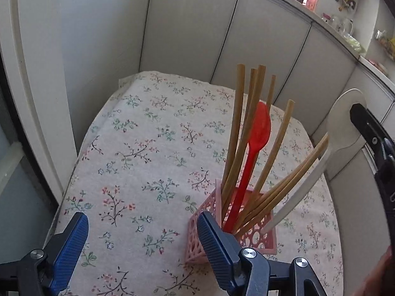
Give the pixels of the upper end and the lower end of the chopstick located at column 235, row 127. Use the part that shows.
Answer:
column 241, row 64 and column 223, row 189
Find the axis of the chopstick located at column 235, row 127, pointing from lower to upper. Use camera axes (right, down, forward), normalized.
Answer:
x=0.15, y=-0.97, z=-0.21
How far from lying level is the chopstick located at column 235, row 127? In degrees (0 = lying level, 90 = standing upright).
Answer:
55 degrees
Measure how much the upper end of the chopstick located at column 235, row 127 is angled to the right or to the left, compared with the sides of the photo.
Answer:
Right by 8 degrees
